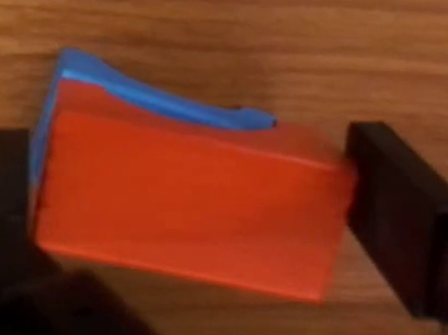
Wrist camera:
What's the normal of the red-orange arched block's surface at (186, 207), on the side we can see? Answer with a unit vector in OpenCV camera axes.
x=0.15, y=0.28, z=-0.95

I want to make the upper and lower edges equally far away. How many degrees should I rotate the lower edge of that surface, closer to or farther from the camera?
Turn it 19 degrees closer to the camera.

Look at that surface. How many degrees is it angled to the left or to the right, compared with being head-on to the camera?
7 degrees right.

